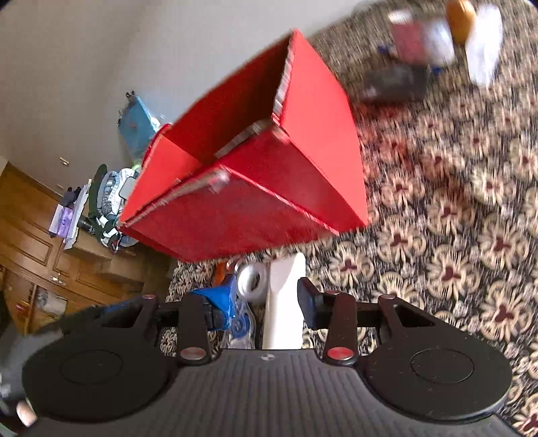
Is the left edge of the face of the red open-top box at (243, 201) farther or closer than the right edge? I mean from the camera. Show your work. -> Normal (right, down, forward): x=-0.11, y=0.86, z=-0.49
Result: Farther.
